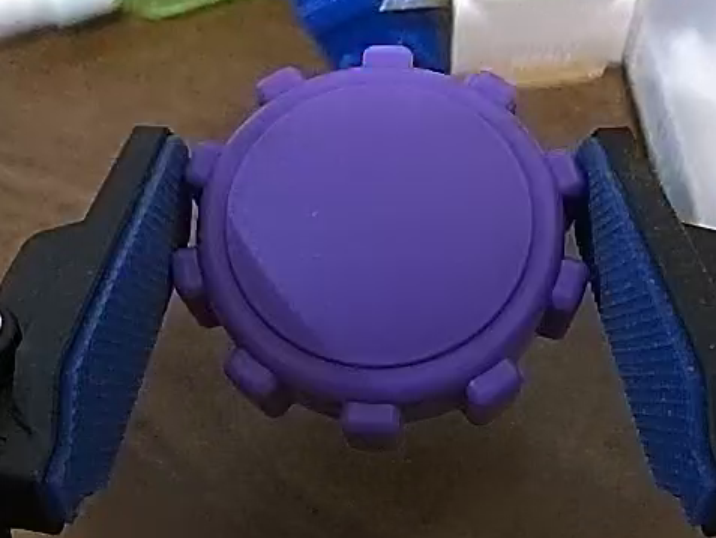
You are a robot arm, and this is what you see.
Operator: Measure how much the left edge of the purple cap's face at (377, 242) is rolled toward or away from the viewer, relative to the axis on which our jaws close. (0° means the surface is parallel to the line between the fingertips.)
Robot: 3 degrees away
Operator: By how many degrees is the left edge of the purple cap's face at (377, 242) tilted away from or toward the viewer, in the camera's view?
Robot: 3 degrees away
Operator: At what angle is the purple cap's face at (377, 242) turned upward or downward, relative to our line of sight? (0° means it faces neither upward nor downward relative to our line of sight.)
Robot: 16 degrees up
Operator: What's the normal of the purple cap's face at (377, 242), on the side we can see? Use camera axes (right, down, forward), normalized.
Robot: x=-0.07, y=-0.25, z=-0.97
